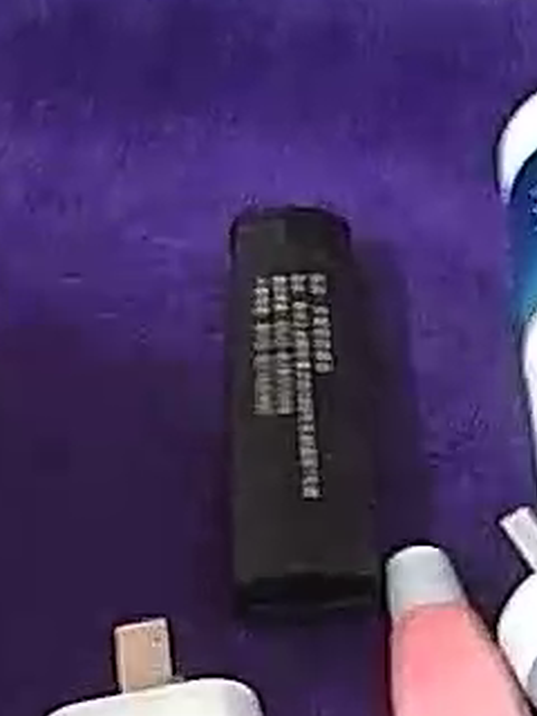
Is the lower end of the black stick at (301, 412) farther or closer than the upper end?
Closer.
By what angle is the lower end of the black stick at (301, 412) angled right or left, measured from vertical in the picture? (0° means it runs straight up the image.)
2° right.
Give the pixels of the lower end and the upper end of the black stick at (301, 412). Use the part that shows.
(309, 618) and (294, 207)
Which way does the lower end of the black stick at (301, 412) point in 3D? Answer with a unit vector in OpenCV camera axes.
(0.01, 0.70, -0.71)
